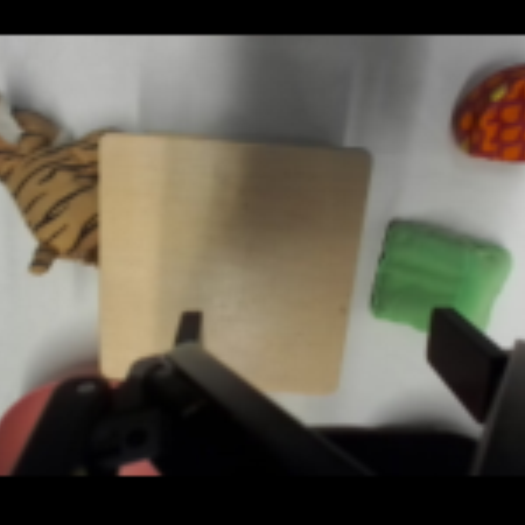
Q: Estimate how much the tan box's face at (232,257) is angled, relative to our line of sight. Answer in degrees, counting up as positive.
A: -12
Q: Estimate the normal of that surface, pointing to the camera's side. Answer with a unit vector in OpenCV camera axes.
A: [0.05, 0.23, -0.97]
